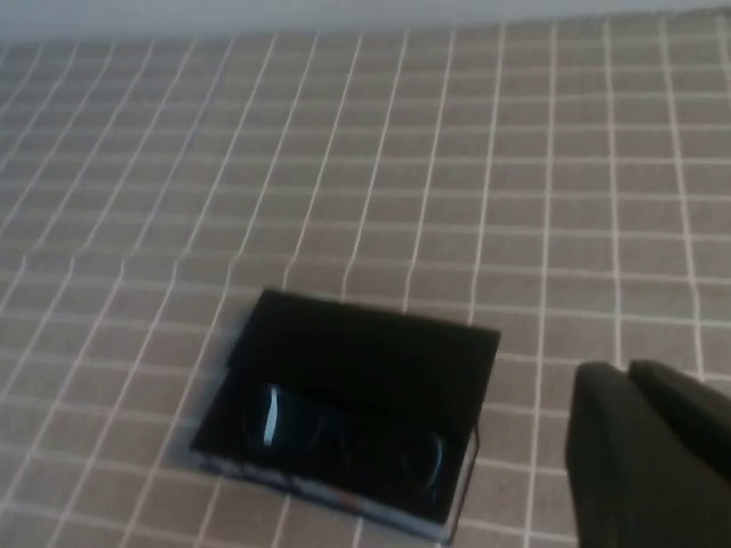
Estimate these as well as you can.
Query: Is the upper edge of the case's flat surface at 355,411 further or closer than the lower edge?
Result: further
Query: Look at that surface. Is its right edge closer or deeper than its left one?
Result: closer
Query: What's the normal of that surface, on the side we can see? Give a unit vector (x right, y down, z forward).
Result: (-0.18, -0.59, -0.79)
